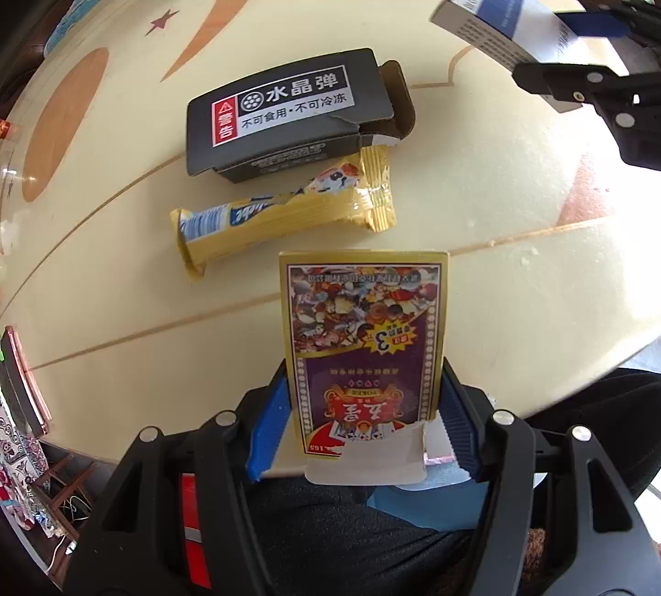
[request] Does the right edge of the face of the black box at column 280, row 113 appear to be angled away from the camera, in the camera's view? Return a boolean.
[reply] false
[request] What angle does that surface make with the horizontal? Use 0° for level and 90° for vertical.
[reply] 0 degrees
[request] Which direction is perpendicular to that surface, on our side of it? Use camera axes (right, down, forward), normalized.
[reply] (-0.10, 0.14, -0.99)
